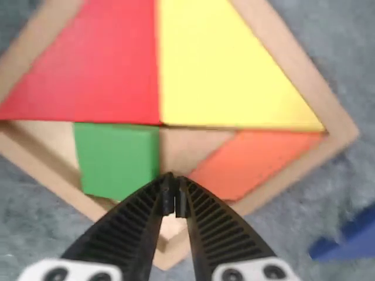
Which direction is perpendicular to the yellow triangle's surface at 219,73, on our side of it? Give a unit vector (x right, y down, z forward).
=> [0.00, 0.37, -0.93]
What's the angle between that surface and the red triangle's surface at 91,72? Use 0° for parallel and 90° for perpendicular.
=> 1°.
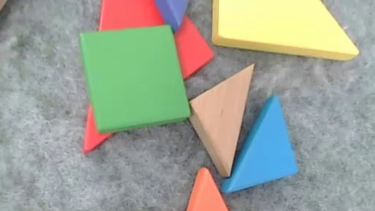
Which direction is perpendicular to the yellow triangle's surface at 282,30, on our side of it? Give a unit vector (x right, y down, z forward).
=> [0.31, -0.24, -0.92]
